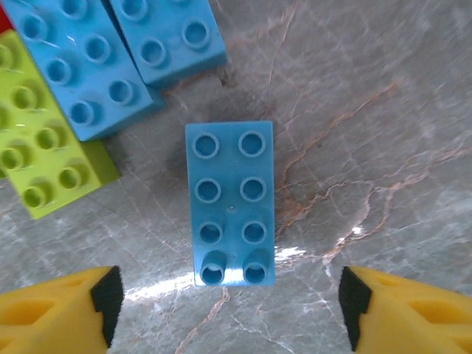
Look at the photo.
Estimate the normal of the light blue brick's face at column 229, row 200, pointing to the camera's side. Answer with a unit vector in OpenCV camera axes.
[-0.04, 0.19, -0.98]
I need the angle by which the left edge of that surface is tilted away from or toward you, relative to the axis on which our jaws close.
3 degrees away from me
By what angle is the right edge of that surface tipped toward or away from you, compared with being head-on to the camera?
4 degrees toward me
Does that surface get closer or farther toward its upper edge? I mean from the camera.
closer
